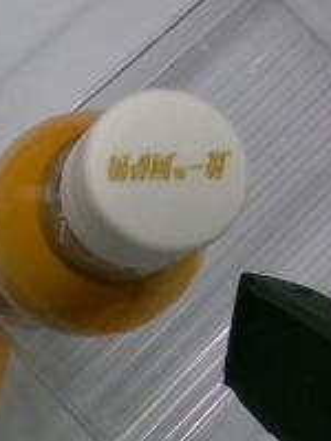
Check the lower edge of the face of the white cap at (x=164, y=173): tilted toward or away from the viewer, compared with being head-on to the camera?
Toward the viewer.
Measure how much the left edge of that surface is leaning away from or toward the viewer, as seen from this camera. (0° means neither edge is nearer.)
23° toward the viewer.
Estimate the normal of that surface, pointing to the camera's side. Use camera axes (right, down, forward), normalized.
[0.38, -0.16, -0.91]
